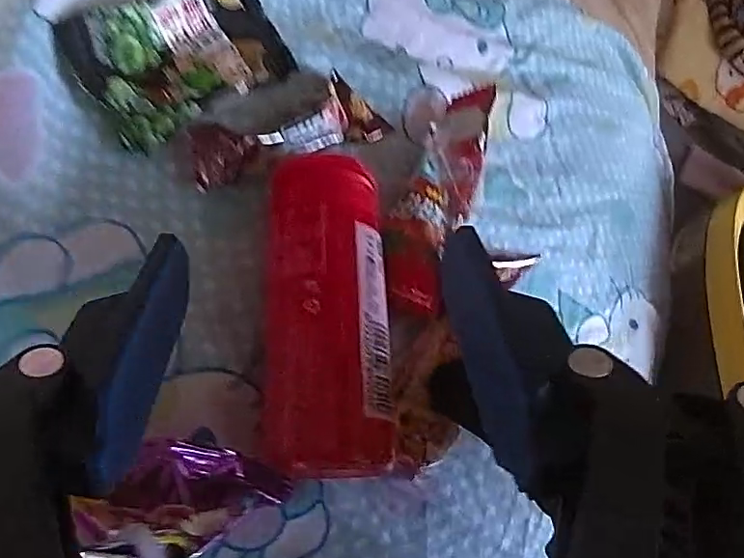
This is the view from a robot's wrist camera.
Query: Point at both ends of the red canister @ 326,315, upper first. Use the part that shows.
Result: 321,152 and 330,477
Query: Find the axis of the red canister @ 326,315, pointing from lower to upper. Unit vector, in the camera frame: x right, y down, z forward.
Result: [-0.07, -0.91, 0.40]
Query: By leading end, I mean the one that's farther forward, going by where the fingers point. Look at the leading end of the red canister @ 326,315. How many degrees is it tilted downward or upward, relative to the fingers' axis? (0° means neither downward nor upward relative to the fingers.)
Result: 34 degrees up
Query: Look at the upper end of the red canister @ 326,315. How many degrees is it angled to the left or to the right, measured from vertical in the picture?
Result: 2 degrees left
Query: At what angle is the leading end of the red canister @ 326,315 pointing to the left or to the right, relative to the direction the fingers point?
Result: 1 degree left
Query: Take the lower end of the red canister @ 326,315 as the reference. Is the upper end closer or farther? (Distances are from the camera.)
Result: farther
